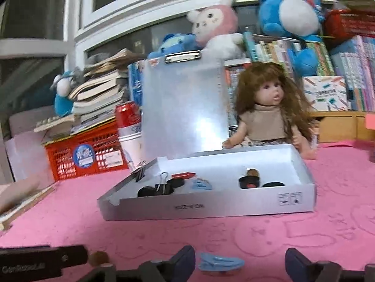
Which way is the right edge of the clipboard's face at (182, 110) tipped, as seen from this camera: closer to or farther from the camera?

Closer

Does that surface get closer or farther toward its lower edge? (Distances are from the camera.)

Closer

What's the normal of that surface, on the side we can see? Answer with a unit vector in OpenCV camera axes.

[-0.23, -0.20, -0.95]

